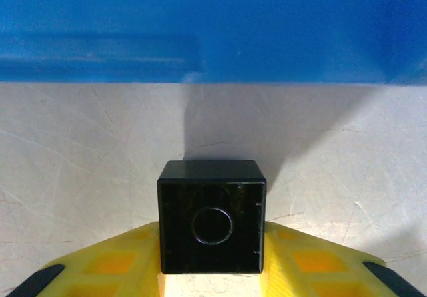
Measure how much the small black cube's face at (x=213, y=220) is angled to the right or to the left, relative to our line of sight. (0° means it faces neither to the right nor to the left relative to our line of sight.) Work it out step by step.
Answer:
Normal (right, down, forward): x=0.00, y=0.17, z=-0.99
Result: 0 degrees.
